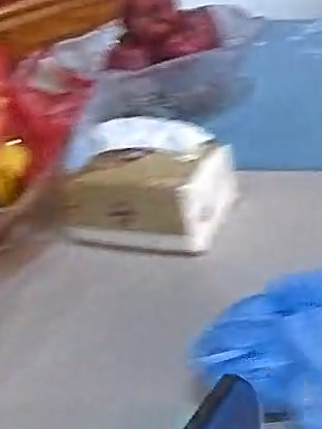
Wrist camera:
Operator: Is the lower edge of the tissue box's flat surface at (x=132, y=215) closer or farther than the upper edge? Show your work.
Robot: Normal (right, down, forward): [-0.47, 0.37, -0.81]
Result: farther
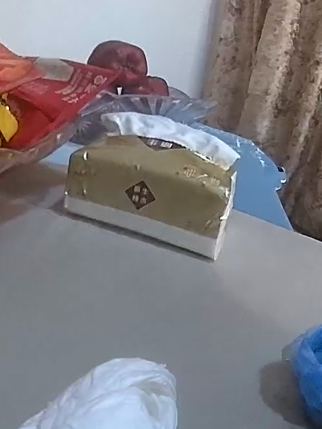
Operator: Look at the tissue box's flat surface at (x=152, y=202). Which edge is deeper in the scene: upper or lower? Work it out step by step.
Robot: Normal (right, down, forward): [-0.20, 0.19, -0.96]
Result: lower
